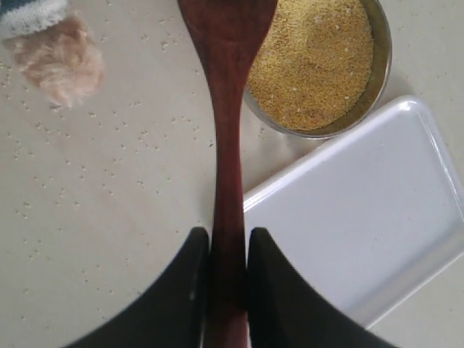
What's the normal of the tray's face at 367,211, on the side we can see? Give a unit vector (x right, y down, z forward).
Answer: [0.27, 0.11, -0.96]
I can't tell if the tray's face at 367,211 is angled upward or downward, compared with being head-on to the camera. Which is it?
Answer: Downward.
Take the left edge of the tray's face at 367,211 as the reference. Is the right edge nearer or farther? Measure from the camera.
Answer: Farther.
